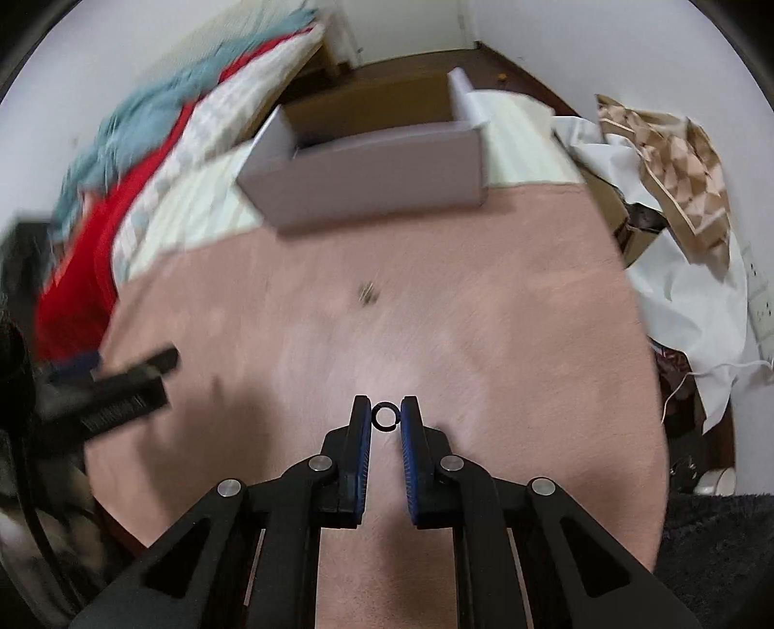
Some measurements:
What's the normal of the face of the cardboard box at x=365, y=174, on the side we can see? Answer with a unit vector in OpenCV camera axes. (-0.03, 0.91, -0.42)
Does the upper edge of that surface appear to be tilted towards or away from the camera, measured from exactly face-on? towards
